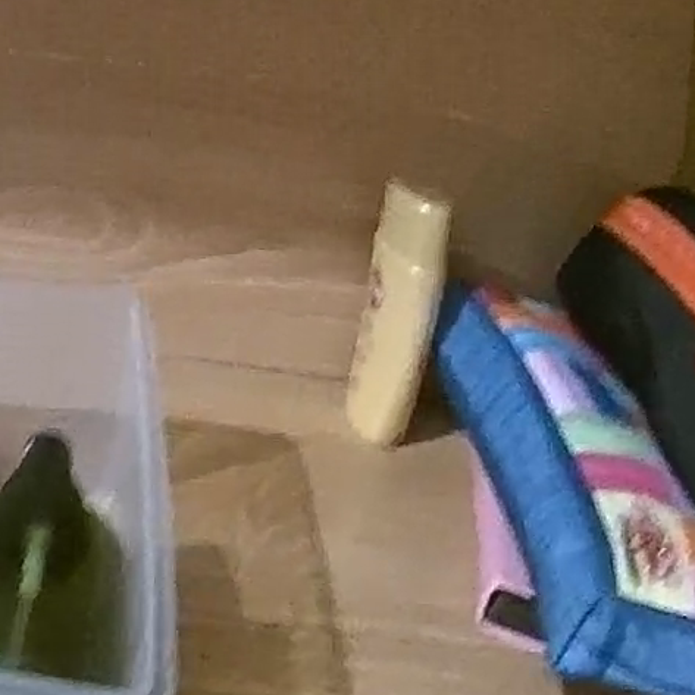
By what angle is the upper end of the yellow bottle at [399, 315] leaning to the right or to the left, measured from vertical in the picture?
to the right by 12°
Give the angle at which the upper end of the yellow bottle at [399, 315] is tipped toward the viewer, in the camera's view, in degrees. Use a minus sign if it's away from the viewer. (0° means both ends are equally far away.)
23
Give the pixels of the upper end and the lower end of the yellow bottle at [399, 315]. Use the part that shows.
[422, 188] and [369, 441]
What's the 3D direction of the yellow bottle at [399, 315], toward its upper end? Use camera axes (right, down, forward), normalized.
[0.23, -0.88, -0.42]
